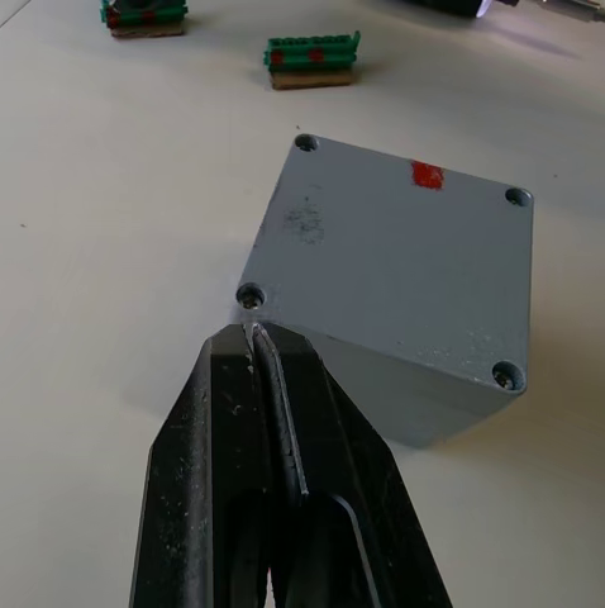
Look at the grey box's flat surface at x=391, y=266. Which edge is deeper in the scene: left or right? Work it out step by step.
Normal (right, down, forward): x=0.17, y=-0.51, z=-0.84
Result: Right.

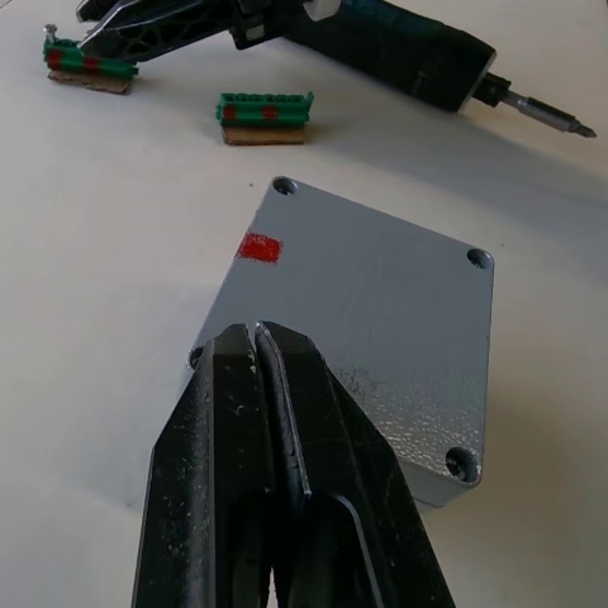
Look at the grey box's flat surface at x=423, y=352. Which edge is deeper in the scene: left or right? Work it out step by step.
Normal (right, down, forward): x=0.44, y=-0.47, z=-0.76
Result: Right.

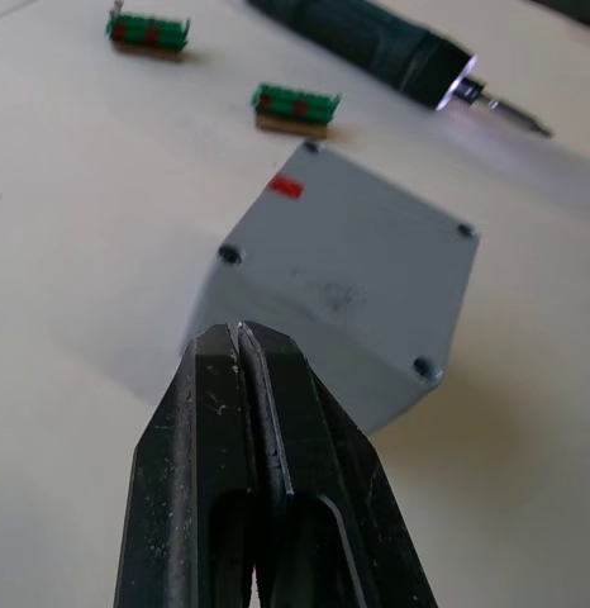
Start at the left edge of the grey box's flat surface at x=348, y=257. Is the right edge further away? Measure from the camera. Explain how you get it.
Normal (right, down, forward): x=0.35, y=-0.58, z=-0.73
Result: Yes.

